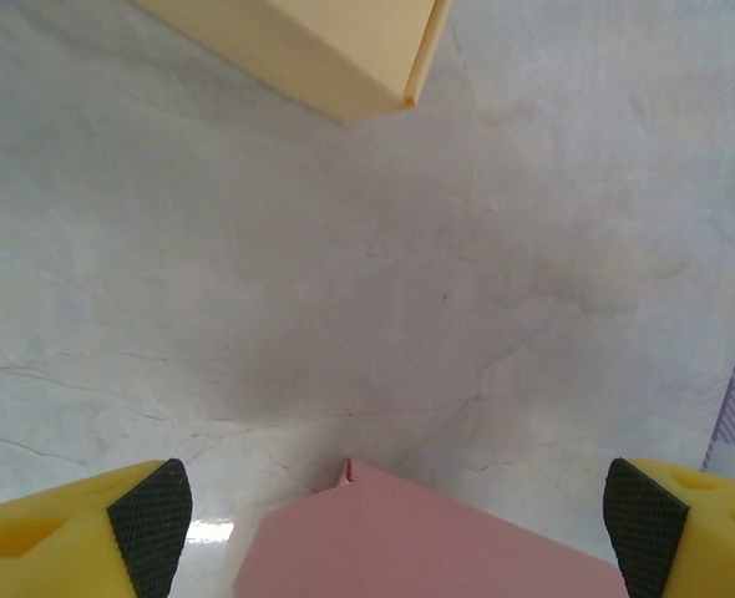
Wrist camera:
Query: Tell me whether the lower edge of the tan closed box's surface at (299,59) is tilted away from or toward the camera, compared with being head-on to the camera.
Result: away from the camera
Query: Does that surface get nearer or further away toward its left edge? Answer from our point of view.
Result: further away
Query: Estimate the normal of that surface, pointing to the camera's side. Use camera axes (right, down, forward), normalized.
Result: x=-0.21, y=0.97, z=-0.14
